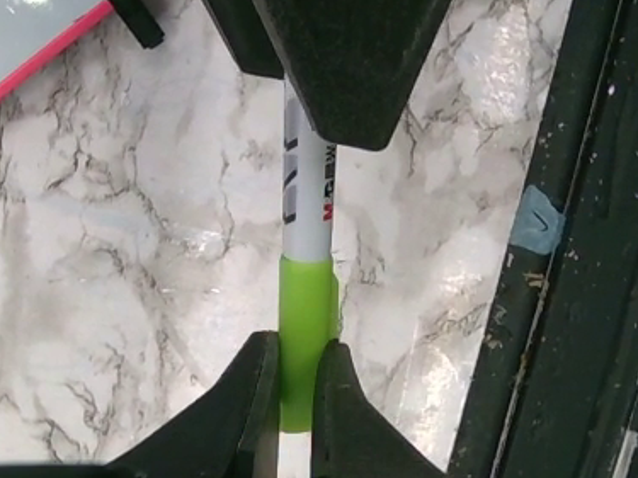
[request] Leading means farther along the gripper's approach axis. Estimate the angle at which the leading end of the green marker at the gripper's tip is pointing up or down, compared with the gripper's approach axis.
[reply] 63° up
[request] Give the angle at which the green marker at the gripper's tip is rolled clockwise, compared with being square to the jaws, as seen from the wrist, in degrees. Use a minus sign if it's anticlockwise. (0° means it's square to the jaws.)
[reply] 3
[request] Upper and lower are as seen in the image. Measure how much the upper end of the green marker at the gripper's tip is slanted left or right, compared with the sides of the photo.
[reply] 2° right
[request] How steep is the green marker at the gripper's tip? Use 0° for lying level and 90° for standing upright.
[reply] 16°
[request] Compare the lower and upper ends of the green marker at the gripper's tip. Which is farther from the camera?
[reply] the lower end
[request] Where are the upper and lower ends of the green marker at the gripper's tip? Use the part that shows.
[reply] (311, 81) and (301, 431)
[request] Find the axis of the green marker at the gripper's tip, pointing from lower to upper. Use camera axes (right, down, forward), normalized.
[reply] [0.03, -0.94, -0.35]
